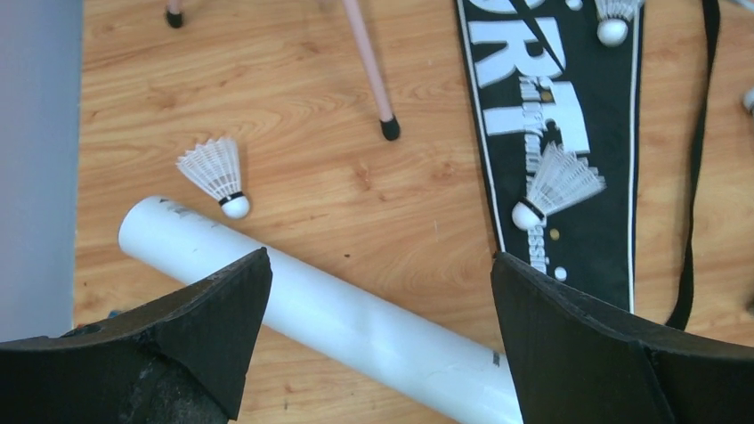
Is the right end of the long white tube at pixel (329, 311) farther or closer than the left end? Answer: closer
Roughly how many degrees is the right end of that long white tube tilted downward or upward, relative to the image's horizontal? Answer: downward by 28°
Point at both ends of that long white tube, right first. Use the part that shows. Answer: (524, 412) and (132, 207)
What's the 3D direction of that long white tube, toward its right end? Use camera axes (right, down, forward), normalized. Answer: x=0.89, y=0.40, z=-0.21
